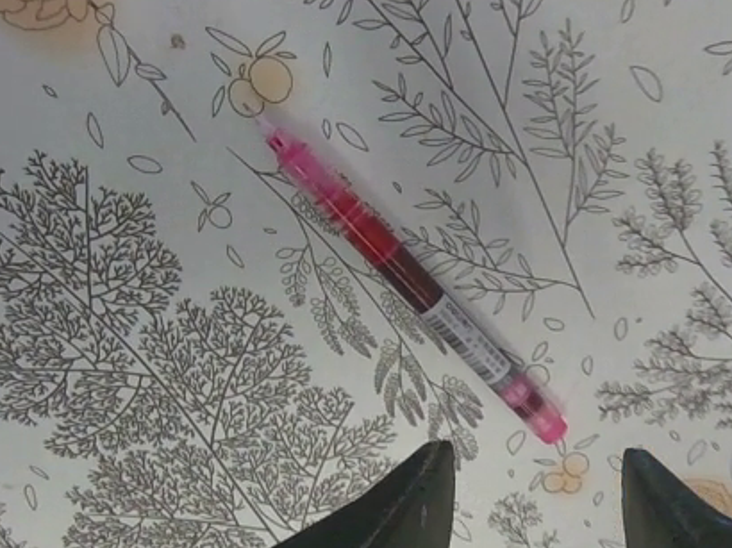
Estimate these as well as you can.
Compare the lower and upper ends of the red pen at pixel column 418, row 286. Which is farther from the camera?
the lower end

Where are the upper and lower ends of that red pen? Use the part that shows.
column 257, row 117 and column 562, row 437

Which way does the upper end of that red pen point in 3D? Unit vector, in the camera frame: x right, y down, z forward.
x=-0.68, y=-0.71, z=-0.19

